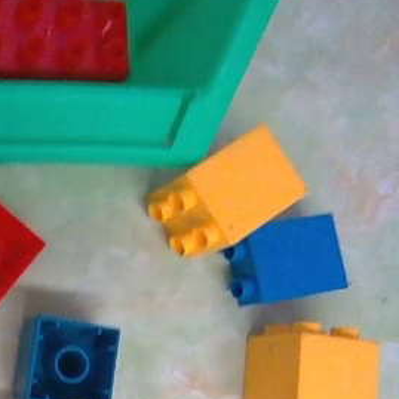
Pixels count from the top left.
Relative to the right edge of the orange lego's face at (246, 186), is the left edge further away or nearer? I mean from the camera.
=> nearer
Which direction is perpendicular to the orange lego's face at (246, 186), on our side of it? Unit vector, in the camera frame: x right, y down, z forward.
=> [0.51, -0.23, -0.83]
